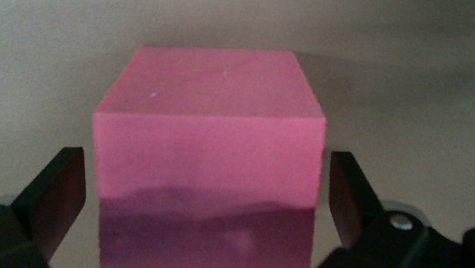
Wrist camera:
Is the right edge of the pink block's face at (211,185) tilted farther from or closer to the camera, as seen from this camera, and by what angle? closer to the camera by 4°
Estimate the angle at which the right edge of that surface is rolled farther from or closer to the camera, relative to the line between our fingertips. 0°
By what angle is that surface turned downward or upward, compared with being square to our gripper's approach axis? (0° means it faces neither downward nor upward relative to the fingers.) downward by 6°
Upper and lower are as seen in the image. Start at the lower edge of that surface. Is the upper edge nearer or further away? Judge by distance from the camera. nearer
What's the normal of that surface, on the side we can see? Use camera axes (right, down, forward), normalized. [0.00, 0.45, -0.89]
